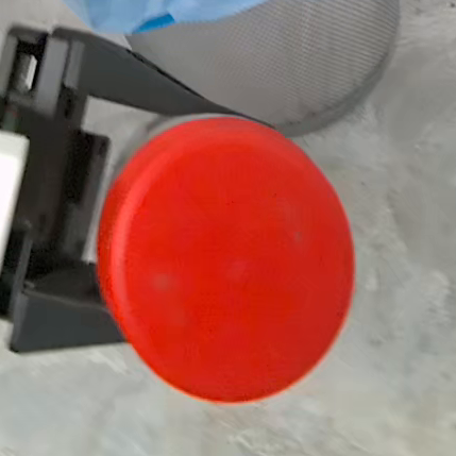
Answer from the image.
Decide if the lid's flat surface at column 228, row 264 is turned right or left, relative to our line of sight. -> Right.
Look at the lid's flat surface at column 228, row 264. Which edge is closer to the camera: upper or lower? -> The upper edge.
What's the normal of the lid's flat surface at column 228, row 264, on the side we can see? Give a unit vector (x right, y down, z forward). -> x=0.18, y=0.23, z=-0.96
